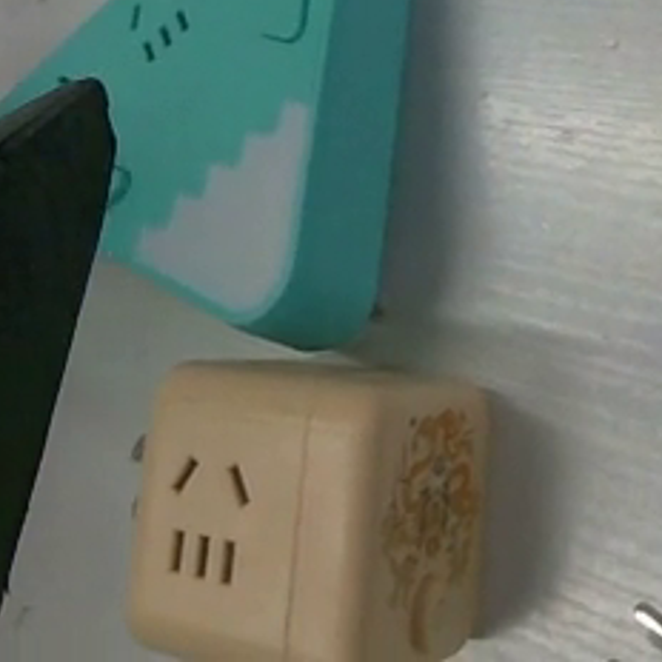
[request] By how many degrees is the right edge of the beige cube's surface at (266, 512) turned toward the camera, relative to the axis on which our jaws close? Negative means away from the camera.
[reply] 27
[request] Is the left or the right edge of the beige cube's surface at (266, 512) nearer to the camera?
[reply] Right
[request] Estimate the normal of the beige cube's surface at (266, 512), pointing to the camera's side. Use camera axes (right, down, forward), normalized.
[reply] x=-0.54, y=-0.03, z=-0.84
